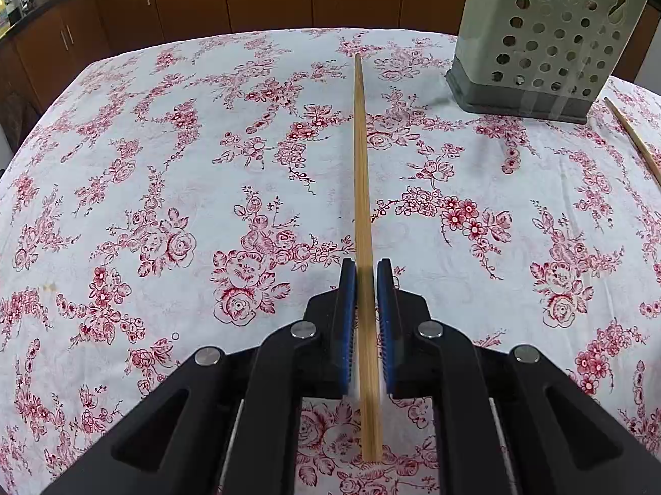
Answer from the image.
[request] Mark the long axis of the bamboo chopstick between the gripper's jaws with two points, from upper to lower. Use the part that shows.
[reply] column 358, row 54 and column 372, row 463
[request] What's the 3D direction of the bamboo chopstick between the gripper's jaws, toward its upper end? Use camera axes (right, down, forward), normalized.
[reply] [0.03, -0.89, 0.46]
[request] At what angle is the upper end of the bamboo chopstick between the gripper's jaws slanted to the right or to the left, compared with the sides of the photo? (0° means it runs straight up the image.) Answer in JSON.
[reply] {"direction": "left", "degrees": 2}
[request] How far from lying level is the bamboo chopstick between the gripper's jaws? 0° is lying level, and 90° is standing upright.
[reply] 1 degree
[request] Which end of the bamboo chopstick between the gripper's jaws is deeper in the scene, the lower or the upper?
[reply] the upper end
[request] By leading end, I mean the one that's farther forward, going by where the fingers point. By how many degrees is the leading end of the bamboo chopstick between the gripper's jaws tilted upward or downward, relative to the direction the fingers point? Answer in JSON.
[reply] {"direction": "up", "degrees": 37}
